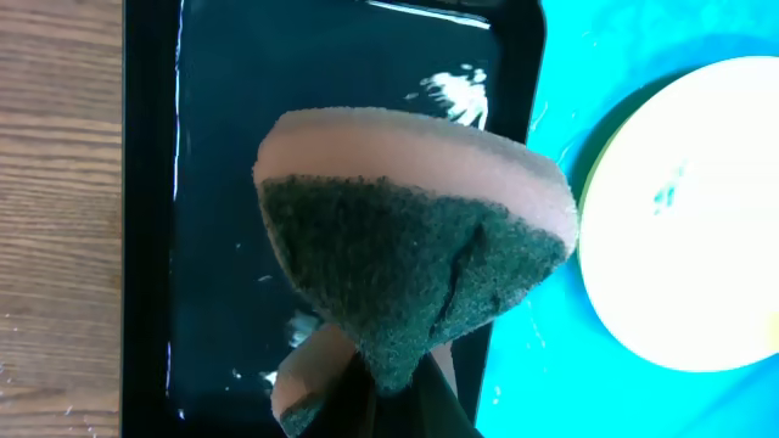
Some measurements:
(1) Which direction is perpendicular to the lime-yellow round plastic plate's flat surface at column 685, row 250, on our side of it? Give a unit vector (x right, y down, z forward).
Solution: [0.07, 0.20, -0.98]
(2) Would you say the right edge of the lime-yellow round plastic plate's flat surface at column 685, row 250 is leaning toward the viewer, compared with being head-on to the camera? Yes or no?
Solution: No
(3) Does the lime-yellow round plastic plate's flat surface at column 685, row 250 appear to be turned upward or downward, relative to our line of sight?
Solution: Down
